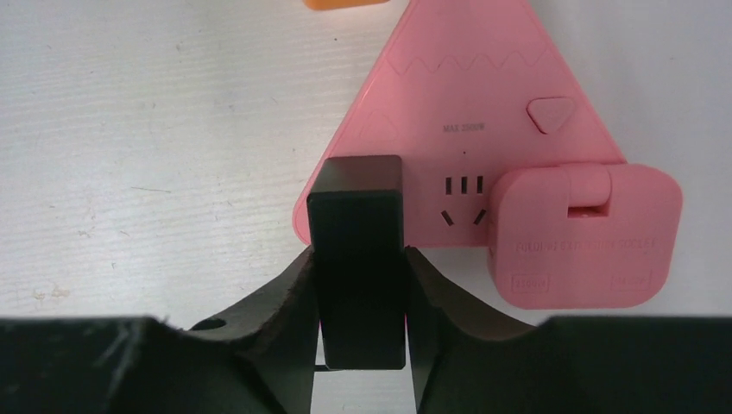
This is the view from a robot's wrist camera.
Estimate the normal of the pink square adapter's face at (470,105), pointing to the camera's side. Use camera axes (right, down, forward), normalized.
(-0.11, 0.29, -0.95)
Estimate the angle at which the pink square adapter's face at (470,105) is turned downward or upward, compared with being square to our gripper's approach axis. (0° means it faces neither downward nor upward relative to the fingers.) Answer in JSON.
{"direction": "up", "degrees": 33}
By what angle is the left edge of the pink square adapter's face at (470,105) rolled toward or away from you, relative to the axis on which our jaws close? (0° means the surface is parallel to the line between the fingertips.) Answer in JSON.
{"direction": "away", "degrees": 6}
